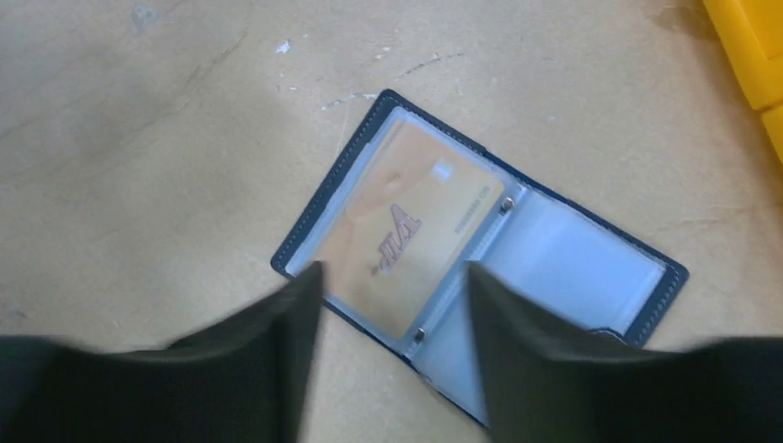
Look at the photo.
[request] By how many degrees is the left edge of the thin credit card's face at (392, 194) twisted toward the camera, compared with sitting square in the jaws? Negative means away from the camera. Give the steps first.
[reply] Normal (right, down, forward): [-0.20, -0.18, -0.96]
Line between the fingertips: [1.00, 0.00, -0.02]
Result: -11
